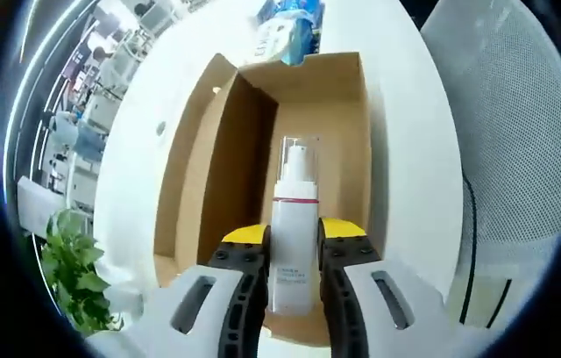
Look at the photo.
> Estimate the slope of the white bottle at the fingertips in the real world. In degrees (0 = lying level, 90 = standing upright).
1°
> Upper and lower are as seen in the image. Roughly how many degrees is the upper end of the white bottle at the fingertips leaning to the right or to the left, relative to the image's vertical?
2° right
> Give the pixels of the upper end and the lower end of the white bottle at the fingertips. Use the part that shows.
(297, 137) and (290, 315)
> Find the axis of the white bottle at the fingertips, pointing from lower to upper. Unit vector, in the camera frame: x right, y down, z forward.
x=0.05, y=-0.98, z=0.18
